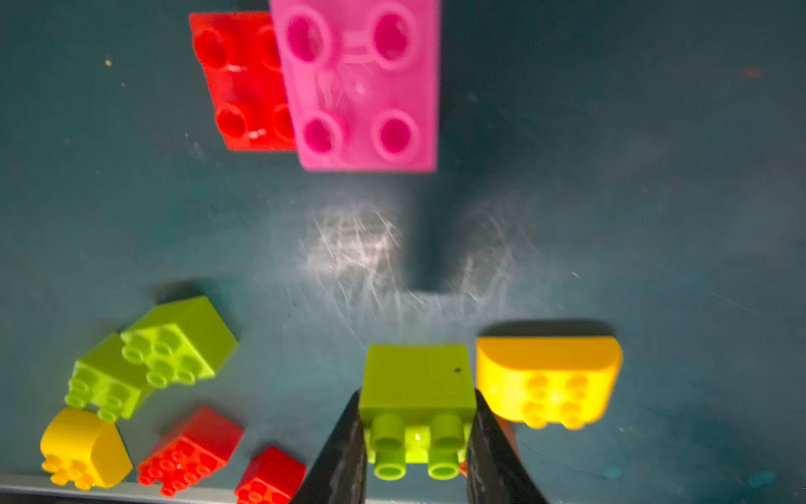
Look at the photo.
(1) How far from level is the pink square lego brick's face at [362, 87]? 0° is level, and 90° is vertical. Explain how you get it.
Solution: Normal (right, down, forward): x=-0.08, y=0.45, z=-0.89
Up: x=-0.09, y=0.48, z=-0.87
Result: 3 deg
